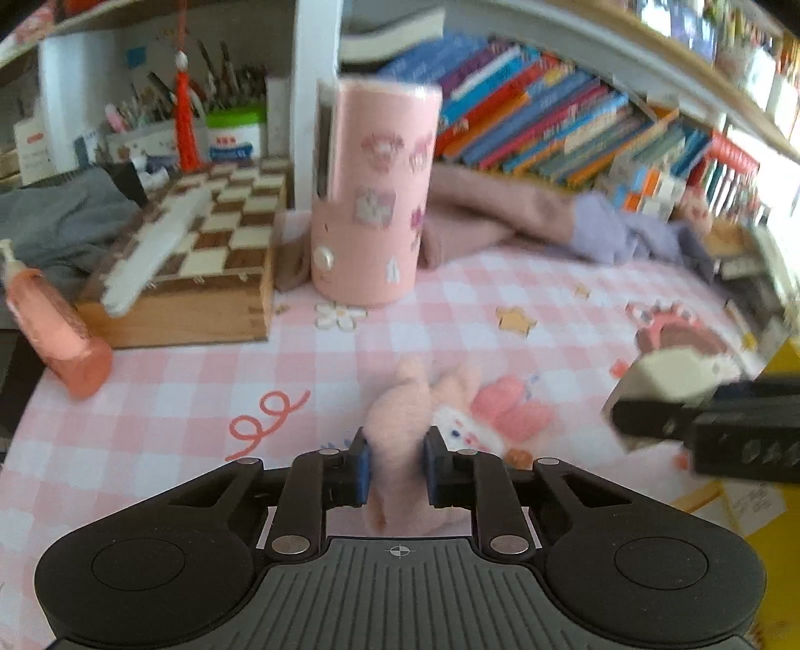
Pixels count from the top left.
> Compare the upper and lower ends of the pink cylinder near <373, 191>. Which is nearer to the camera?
the upper end
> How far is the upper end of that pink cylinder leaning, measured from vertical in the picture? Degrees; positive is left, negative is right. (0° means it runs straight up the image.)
-10
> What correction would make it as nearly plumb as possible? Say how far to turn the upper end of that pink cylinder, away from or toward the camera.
turn it toward the camera by 1°
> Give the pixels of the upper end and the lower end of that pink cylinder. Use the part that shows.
<394, 79> and <355, 305>
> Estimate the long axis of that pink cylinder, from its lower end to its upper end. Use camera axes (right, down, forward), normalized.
(0.18, -0.75, -0.64)
